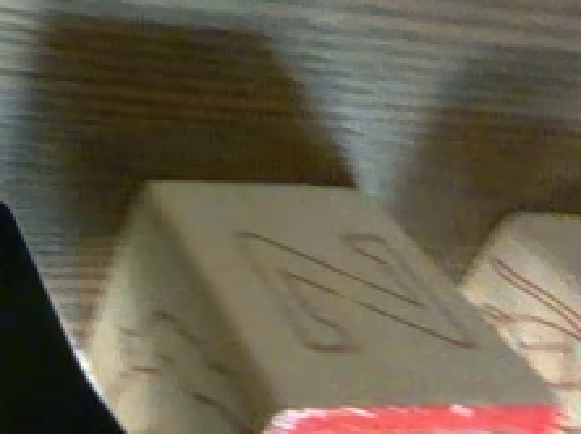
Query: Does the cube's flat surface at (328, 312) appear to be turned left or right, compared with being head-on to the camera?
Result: Right
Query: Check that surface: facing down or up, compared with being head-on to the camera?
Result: Up
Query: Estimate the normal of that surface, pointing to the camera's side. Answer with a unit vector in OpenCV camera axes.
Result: x=0.30, y=-0.79, z=-0.54
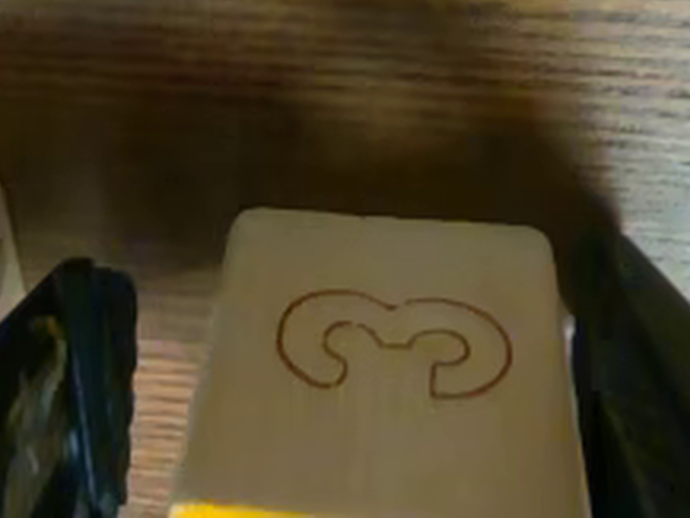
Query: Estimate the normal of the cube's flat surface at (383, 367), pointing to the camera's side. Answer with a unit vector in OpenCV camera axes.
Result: x=0.01, y=-0.65, z=-0.76
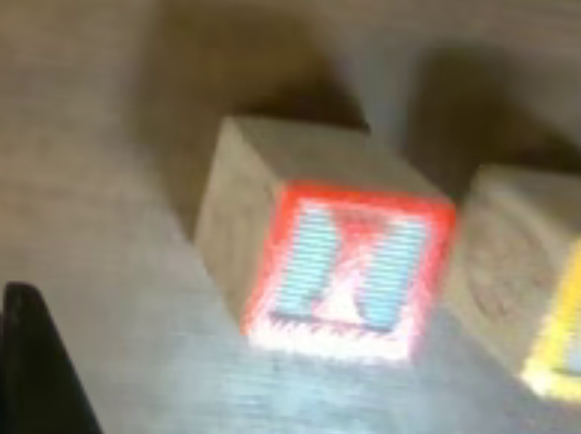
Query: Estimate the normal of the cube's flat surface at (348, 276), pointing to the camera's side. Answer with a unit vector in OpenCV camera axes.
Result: x=0.31, y=0.42, z=-0.85
